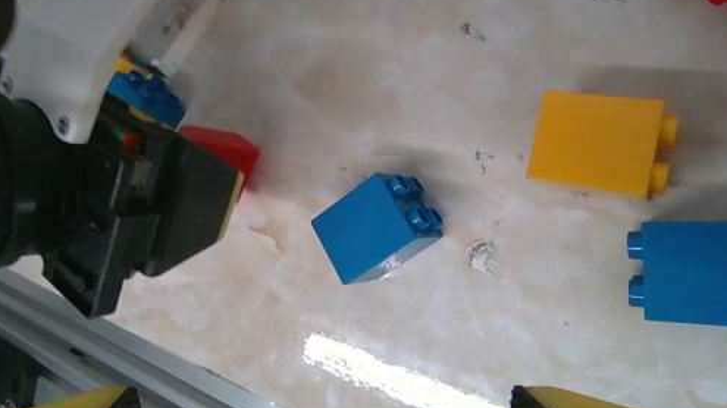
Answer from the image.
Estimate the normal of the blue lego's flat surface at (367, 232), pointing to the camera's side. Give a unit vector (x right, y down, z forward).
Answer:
x=-0.46, y=-0.02, z=-0.89
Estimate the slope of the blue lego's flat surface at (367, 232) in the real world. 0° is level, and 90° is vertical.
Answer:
0 degrees.
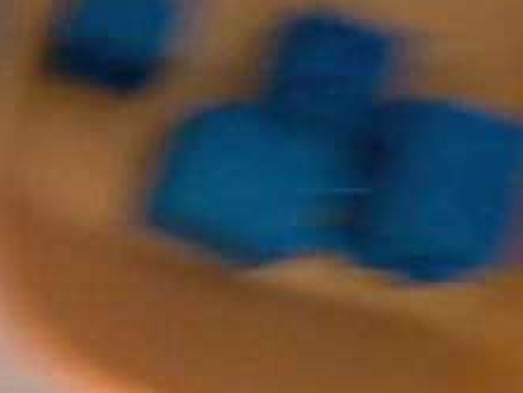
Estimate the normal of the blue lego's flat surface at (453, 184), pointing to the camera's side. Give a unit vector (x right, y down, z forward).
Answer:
x=0.38, y=-0.21, z=-0.90
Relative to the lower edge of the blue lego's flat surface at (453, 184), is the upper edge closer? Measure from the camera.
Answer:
Nope.
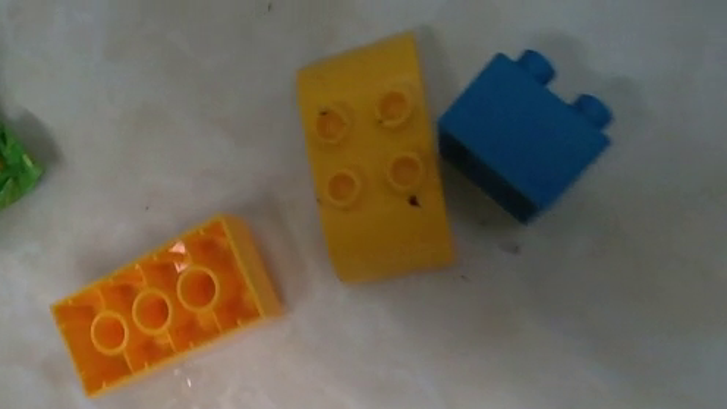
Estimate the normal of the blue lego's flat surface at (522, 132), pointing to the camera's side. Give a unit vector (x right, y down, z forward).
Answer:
x=-0.14, y=-0.14, z=-0.98
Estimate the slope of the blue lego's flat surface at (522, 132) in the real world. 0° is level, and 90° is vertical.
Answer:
0 degrees.
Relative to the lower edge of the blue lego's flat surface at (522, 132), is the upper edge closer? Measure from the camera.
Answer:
Nope.
